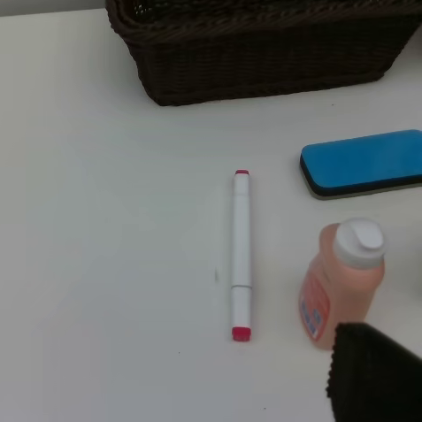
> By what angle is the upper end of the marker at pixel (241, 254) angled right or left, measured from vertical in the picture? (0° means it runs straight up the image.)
0°
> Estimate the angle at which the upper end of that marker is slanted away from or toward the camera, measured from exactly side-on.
away from the camera by 36°
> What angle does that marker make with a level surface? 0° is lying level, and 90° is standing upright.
1°
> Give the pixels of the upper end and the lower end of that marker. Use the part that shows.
(241, 170) and (241, 341)
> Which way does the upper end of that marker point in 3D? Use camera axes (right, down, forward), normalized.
[0.03, -0.77, 0.64]
